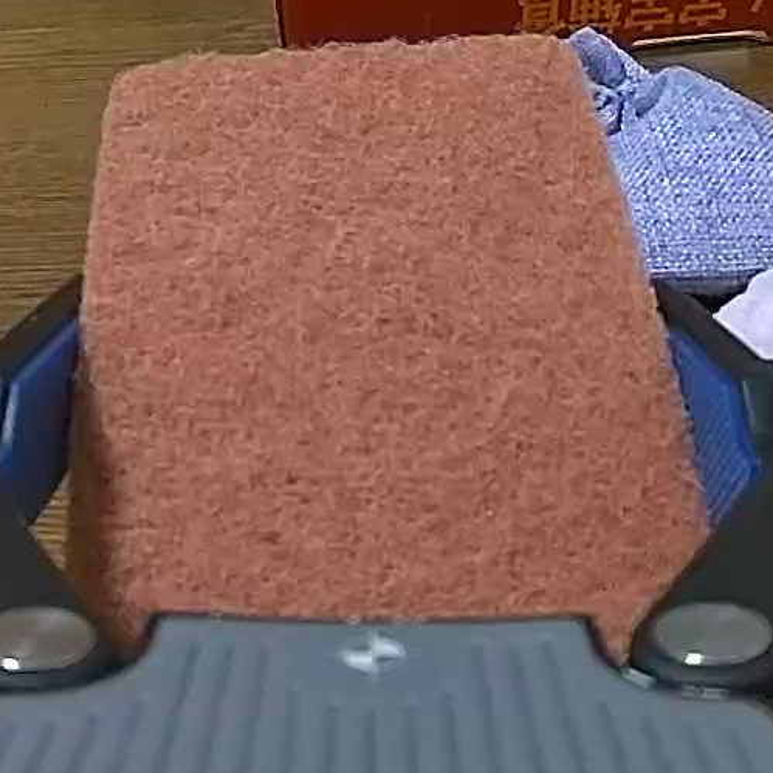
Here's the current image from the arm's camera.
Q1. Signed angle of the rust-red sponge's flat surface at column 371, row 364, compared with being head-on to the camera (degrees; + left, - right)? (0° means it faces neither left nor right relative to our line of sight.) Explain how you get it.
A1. Normal (right, down, forward): [-0.02, -0.48, -0.88]
Result: 2

